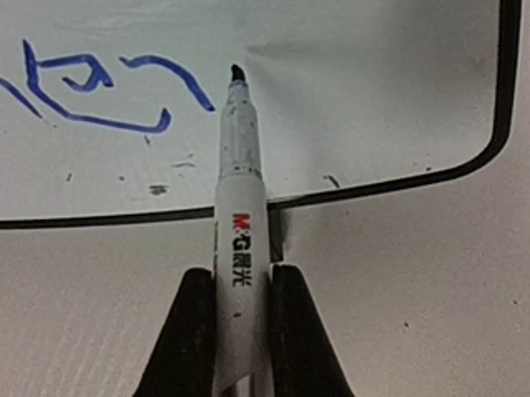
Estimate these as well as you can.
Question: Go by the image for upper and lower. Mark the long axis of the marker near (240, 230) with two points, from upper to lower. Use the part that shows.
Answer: (239, 65) and (241, 394)

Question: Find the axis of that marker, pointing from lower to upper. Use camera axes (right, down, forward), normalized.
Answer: x=-0.04, y=-0.76, z=0.65

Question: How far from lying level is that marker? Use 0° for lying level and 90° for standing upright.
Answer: 31 deg

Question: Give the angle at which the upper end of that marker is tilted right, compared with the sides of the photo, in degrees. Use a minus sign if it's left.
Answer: 0

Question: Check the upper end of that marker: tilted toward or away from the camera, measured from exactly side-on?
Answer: away

